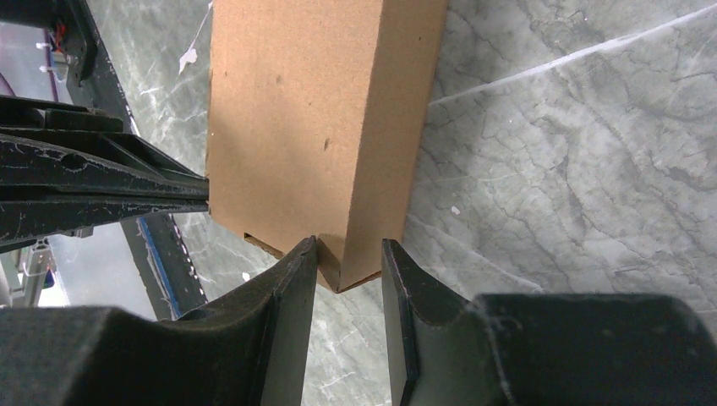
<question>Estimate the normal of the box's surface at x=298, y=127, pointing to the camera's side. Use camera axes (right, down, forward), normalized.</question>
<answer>(-0.61, 0.16, -0.78)</answer>
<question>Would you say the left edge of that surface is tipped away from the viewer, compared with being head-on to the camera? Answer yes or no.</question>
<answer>Yes.</answer>
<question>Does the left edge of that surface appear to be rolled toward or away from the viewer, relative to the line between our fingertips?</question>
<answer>Away.</answer>
